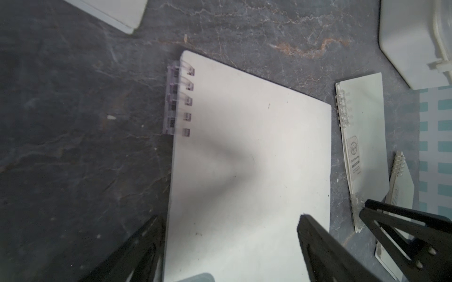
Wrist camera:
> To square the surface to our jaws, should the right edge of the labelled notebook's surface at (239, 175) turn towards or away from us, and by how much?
Turn it towards us by 30 degrees.
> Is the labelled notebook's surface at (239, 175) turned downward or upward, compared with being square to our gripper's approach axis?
Up.
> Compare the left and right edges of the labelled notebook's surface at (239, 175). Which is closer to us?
Left.
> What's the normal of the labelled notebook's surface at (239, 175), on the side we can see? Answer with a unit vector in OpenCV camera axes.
x=0.49, y=0.00, z=-0.87
